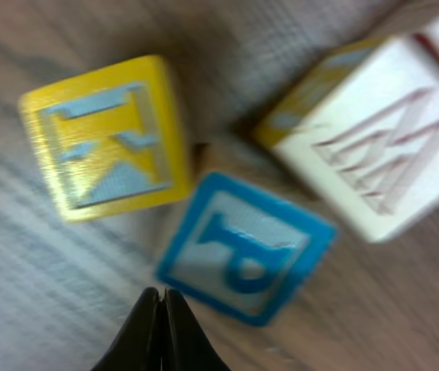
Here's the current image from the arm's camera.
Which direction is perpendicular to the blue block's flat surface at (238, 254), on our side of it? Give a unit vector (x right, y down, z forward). x=0.06, y=0.21, z=-0.98
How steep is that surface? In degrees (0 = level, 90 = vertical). 4°
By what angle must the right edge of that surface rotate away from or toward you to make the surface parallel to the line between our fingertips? turn it 6° away from me
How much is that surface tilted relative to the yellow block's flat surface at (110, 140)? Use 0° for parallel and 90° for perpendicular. 4°
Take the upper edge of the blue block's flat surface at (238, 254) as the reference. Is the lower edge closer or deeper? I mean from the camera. deeper
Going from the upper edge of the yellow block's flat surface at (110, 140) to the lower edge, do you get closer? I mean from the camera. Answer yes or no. no
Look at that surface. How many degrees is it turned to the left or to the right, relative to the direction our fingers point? 5° left
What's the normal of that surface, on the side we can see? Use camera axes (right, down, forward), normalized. x=0.08, y=0.28, z=-0.96
